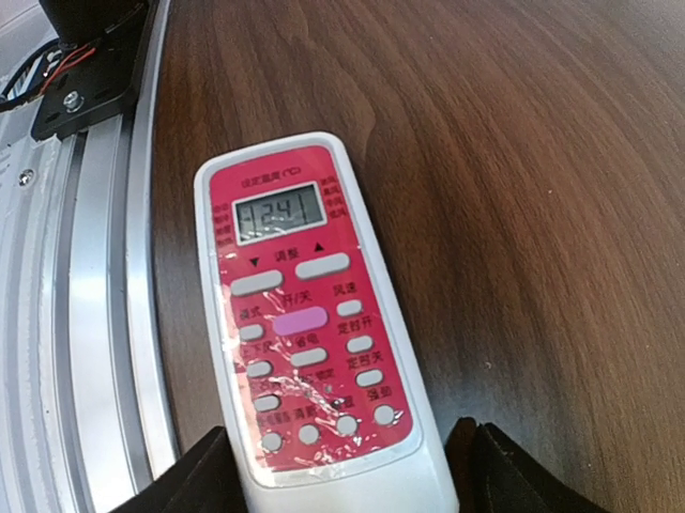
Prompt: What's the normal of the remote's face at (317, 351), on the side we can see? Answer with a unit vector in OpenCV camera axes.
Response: x=-0.05, y=-0.42, z=-0.90

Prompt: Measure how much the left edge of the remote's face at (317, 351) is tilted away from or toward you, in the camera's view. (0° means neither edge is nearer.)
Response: Away by 7°.

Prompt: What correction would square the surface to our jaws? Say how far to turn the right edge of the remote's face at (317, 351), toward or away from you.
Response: Turn it away from me by 1°.

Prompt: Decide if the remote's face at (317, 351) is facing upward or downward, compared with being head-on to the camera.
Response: Up.

